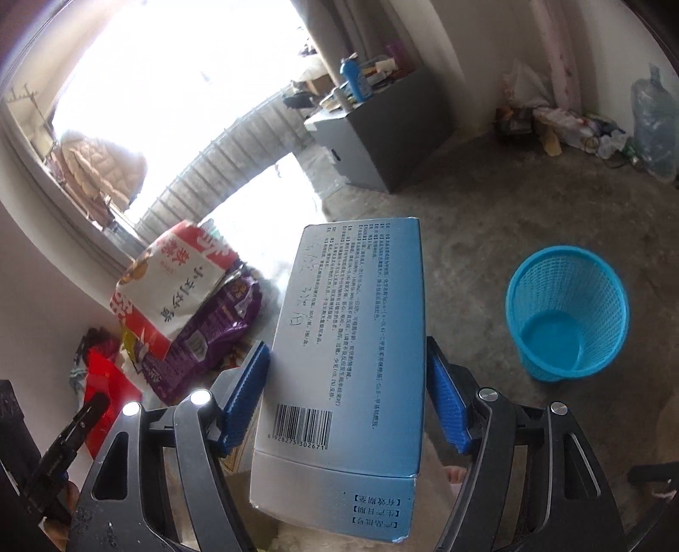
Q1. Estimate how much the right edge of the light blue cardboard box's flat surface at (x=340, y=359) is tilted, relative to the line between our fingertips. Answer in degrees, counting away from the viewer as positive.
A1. -16

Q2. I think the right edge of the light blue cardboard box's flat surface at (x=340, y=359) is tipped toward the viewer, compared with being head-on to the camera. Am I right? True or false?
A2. true

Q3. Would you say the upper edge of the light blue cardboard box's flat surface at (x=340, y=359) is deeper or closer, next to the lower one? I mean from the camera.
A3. deeper

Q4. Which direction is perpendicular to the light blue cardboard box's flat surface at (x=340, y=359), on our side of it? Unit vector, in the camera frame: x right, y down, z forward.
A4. [-0.29, -0.63, -0.72]

